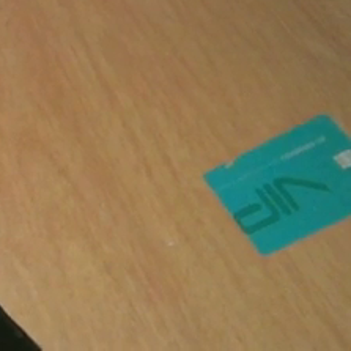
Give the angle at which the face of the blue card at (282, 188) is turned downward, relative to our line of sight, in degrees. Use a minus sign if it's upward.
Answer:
-13
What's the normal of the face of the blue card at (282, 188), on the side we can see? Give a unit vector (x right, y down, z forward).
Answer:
[0.02, -0.23, -0.97]
